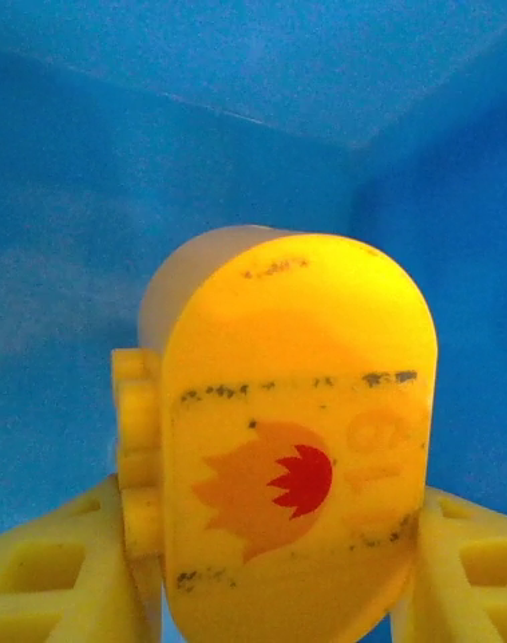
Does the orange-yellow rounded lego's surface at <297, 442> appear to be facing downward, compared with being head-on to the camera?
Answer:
Yes.
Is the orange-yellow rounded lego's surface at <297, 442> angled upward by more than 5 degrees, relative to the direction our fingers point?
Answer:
Yes.
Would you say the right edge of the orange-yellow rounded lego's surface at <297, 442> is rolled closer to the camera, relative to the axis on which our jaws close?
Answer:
No.
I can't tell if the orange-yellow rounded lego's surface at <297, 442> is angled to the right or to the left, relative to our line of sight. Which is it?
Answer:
Right.
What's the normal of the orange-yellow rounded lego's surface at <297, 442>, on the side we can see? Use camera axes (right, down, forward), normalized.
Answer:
(0.27, 0.16, -0.95)
